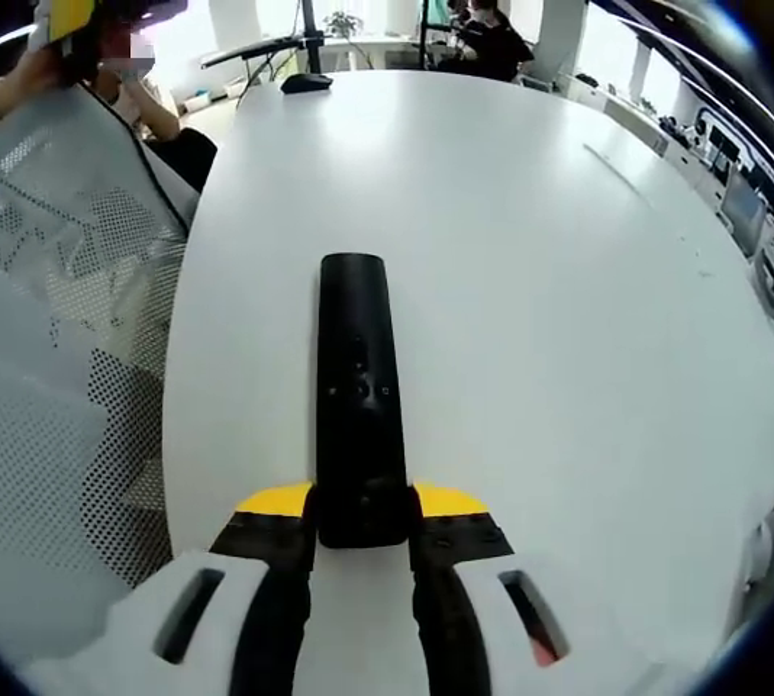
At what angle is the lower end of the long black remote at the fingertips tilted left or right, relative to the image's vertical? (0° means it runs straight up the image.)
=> 2 degrees right
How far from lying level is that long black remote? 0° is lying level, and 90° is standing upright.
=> 2 degrees
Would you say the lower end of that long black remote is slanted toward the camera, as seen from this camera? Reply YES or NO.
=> YES
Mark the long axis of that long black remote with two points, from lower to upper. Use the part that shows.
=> (364, 547) and (353, 253)
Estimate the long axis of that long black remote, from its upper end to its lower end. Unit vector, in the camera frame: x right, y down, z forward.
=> (0.08, 0.89, -0.44)
